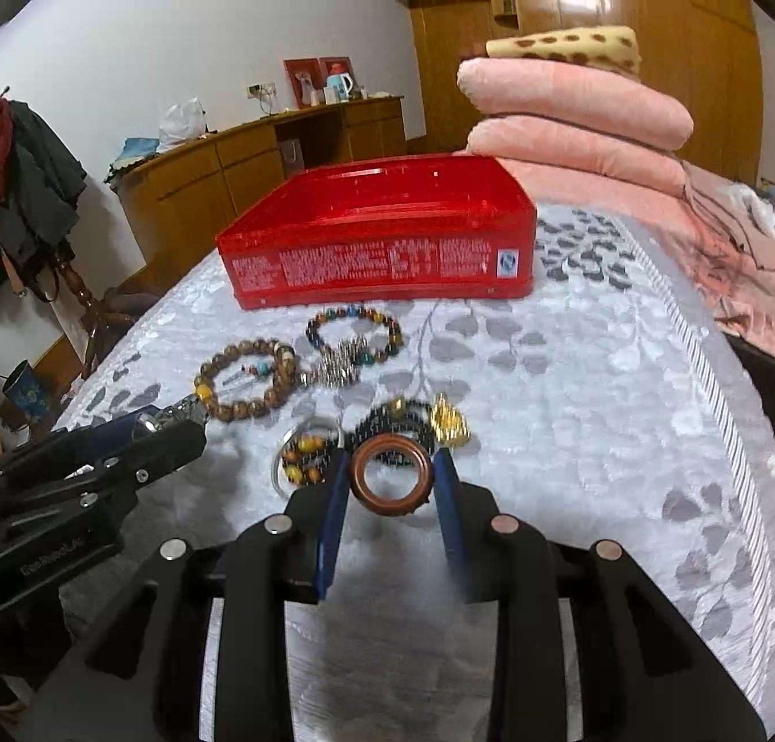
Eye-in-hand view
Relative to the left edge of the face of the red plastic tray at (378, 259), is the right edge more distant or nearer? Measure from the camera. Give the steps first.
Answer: Normal (right, down, forward): (-0.12, 0.69, -0.71)
Result: Nearer
